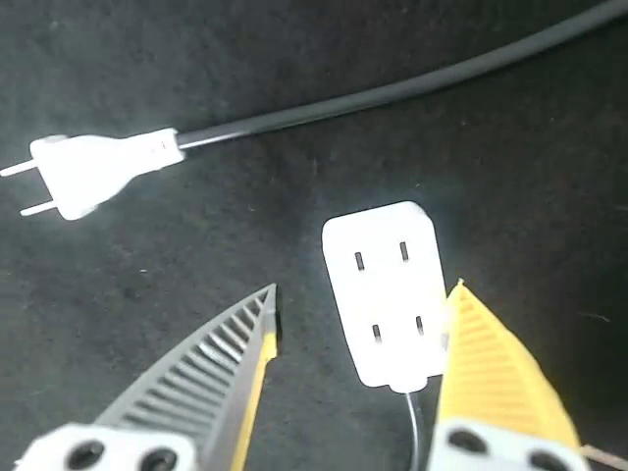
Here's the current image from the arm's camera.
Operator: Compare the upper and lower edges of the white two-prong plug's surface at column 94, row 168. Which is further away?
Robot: lower
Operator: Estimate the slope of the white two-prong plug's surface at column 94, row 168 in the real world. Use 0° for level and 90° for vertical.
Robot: 2 degrees
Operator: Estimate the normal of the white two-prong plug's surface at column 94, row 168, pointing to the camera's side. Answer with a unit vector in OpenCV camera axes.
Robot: [-0.05, 0.37, -0.93]
